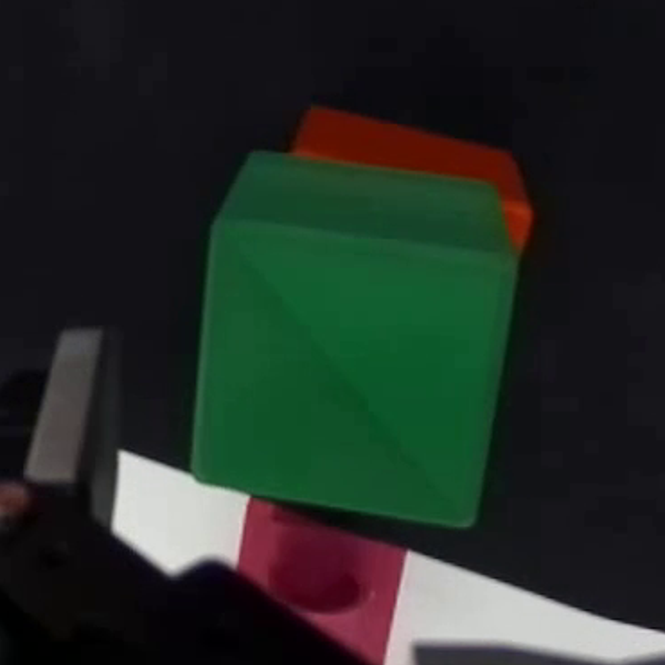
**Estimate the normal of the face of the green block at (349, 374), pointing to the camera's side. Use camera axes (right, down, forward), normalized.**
[-0.04, 0.39, -0.92]

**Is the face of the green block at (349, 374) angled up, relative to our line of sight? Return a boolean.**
false

